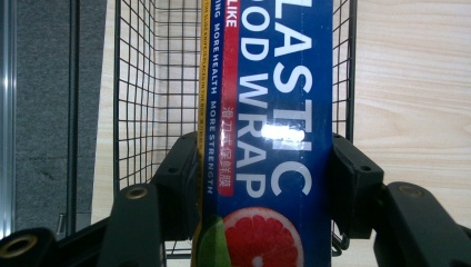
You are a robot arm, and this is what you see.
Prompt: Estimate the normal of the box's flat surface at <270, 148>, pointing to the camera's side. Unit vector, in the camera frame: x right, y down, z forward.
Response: (0.09, -0.08, -0.99)

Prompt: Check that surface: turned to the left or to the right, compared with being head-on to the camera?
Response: to the right

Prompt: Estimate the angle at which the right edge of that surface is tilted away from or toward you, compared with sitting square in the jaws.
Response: away from me by 5 degrees

